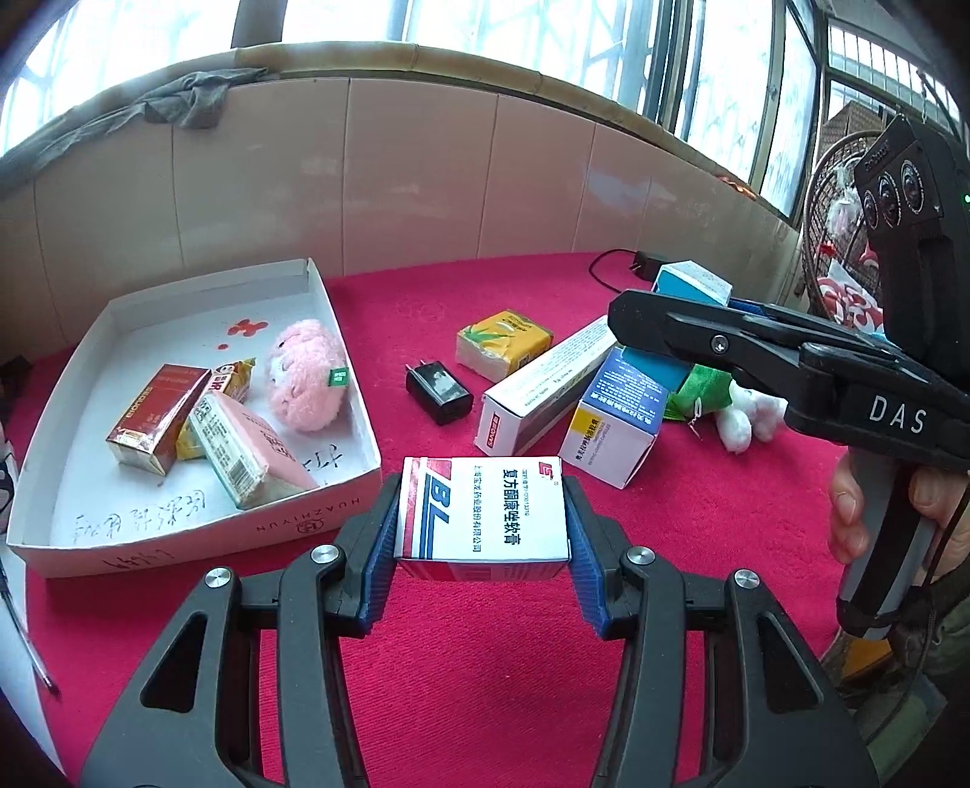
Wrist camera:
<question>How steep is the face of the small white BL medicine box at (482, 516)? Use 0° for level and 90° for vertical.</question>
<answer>14 deg</answer>
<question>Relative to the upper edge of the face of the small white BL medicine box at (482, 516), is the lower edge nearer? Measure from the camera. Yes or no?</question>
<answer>Yes</answer>
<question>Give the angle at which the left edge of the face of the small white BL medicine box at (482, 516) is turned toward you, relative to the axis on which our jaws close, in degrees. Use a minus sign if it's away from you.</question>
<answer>-1</answer>
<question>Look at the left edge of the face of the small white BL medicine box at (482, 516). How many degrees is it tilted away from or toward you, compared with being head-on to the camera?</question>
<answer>0 deg</answer>
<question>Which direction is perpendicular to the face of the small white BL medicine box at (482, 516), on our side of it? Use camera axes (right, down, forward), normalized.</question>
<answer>(0.00, -0.62, -0.78)</answer>
